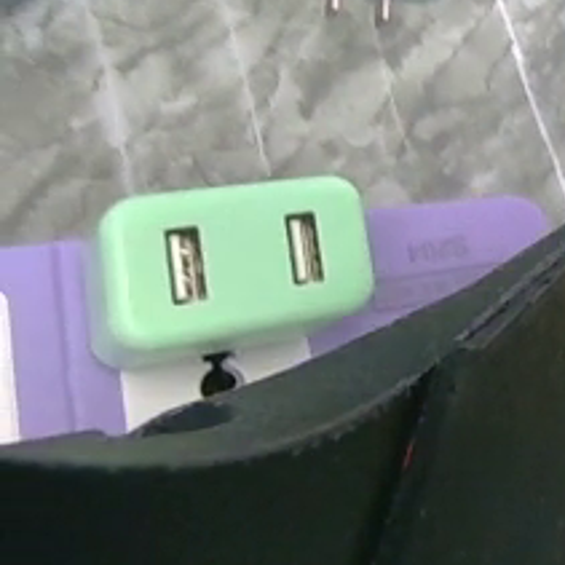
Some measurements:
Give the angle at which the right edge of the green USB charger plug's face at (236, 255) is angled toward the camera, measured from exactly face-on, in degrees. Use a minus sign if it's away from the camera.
-9
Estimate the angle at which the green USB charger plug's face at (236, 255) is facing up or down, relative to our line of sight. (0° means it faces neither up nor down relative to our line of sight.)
8 degrees up.
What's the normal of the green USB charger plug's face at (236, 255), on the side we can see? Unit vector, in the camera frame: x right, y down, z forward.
x=0.18, y=-0.11, z=-0.98
